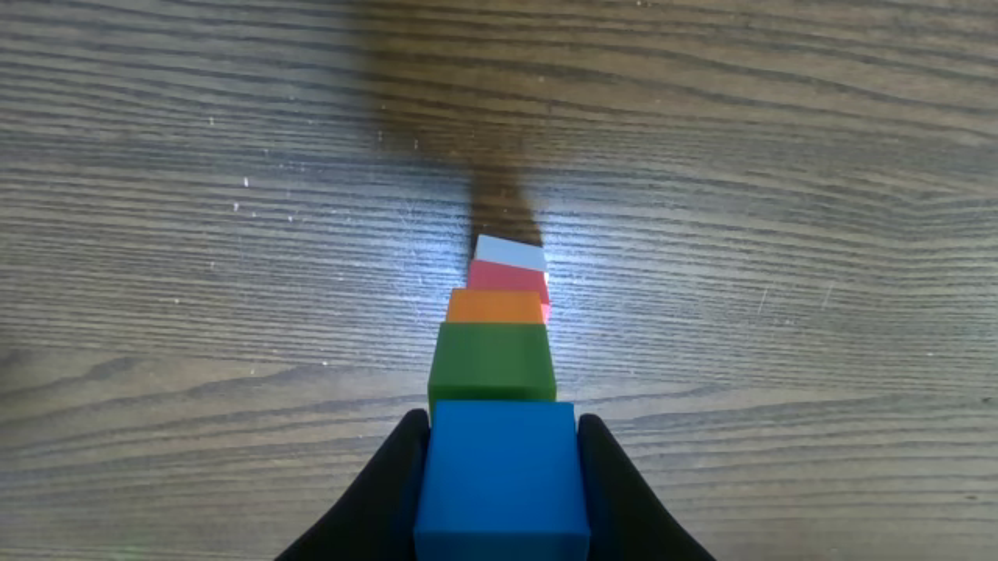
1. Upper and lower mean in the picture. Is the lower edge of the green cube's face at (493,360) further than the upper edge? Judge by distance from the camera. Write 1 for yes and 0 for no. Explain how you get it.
Normal (right, down, forward): x=0.02, y=-0.84, z=-0.54
Result: 0
